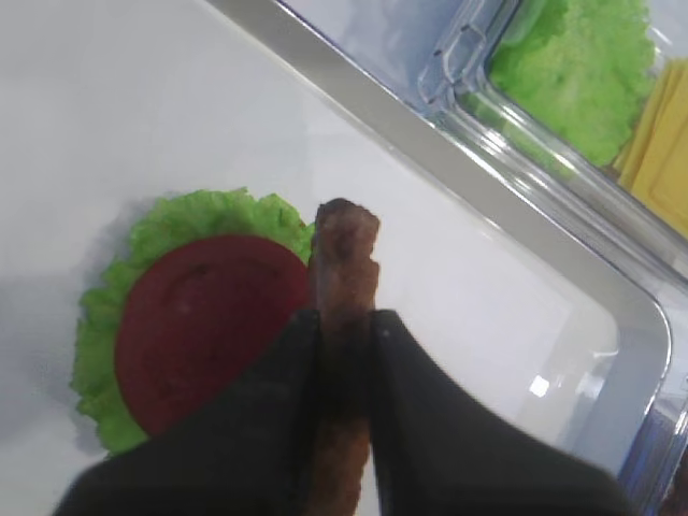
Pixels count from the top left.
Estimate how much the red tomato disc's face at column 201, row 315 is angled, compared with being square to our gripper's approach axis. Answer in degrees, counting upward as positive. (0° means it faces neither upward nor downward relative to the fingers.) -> 32
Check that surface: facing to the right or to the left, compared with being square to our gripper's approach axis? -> Right.
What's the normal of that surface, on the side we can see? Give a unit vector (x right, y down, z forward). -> [0.35, -0.13, -0.93]
